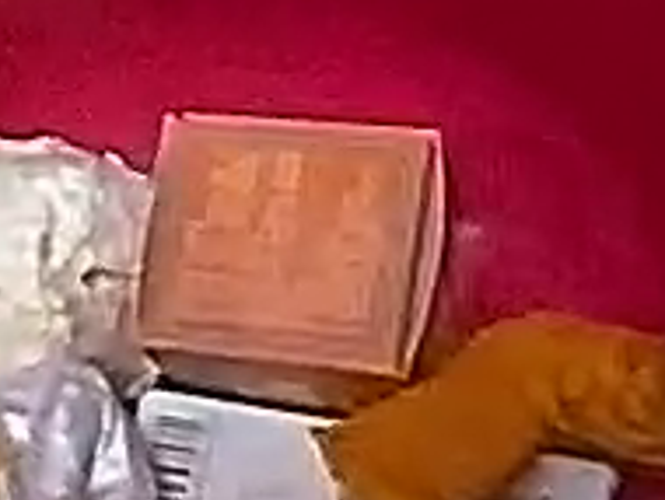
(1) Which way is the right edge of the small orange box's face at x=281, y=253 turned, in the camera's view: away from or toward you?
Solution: toward
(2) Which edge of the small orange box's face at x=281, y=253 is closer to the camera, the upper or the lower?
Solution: lower
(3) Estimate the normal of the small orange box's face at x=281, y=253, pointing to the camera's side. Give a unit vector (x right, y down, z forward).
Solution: x=-0.17, y=-0.27, z=-0.95
